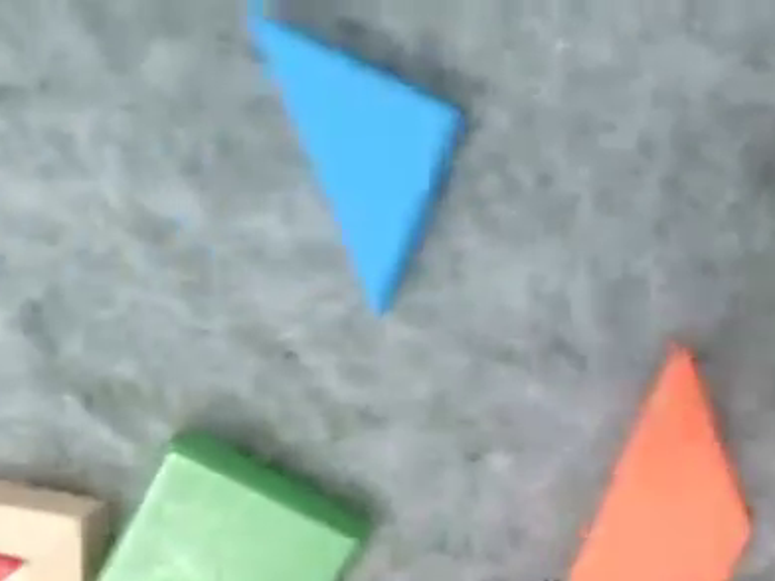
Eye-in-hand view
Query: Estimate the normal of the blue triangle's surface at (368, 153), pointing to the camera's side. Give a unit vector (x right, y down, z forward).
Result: x=-0.31, y=0.12, z=-0.94
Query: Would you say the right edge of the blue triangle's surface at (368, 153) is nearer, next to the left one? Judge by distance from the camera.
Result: Yes.
